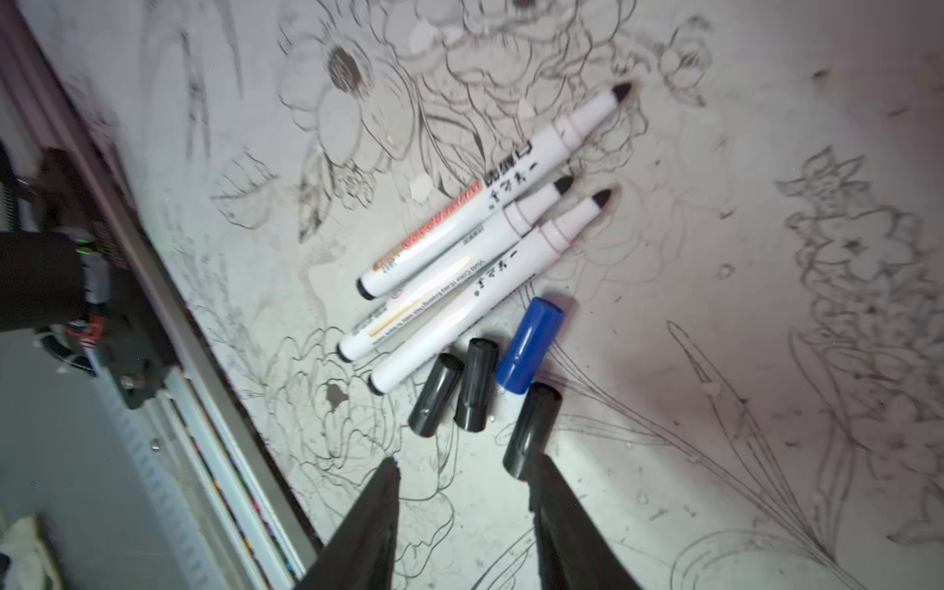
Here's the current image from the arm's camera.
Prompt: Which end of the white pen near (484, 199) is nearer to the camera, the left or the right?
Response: Right

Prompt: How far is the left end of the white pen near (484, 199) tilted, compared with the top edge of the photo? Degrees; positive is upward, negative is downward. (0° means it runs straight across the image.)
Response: -38

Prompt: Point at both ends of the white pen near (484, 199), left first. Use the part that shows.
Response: (361, 295) and (630, 84)

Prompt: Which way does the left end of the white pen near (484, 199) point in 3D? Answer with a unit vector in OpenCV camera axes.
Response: (-0.79, 0.48, 0.38)

